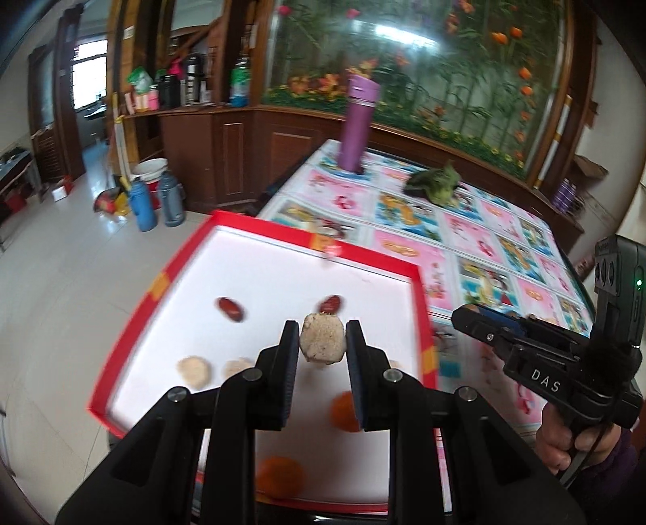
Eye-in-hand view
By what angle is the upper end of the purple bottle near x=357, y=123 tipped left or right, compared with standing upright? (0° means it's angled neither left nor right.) Left by 4°
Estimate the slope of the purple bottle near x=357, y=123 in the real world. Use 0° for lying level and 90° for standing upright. 86°
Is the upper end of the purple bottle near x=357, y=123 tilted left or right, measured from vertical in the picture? Right
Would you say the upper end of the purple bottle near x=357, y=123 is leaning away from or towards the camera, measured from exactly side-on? Towards the camera
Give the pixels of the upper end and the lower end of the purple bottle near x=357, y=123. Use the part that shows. x=366, y=76 and x=348, y=171
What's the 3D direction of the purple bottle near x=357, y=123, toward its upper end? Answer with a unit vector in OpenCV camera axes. x=0.13, y=-0.71, z=-0.69
